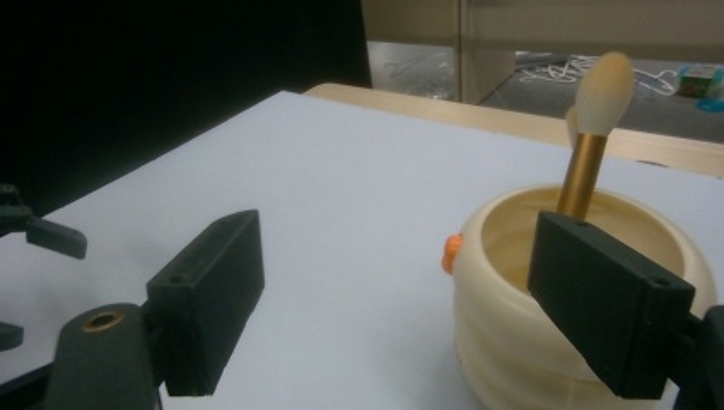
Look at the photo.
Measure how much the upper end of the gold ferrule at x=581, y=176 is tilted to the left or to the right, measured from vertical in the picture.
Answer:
Right by 17°.
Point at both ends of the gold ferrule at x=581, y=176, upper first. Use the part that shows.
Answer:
x=593, y=134 and x=569, y=216
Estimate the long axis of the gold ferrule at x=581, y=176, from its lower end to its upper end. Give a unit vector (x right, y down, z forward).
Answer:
x=0.16, y=-0.96, z=-0.23
